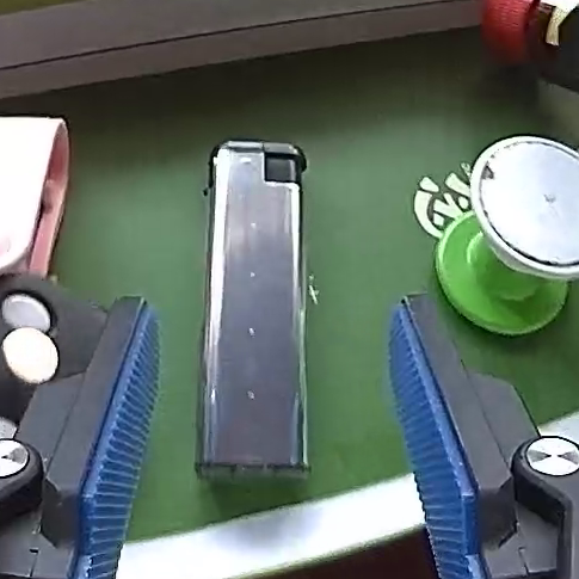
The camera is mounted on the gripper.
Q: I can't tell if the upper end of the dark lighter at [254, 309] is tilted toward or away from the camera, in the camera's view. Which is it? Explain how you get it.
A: Ends: upper [255, 139]; lower [254, 479]
Axis, lower to upper (right, down, forward): (-0.02, -0.90, 0.44)
Result: away from the camera
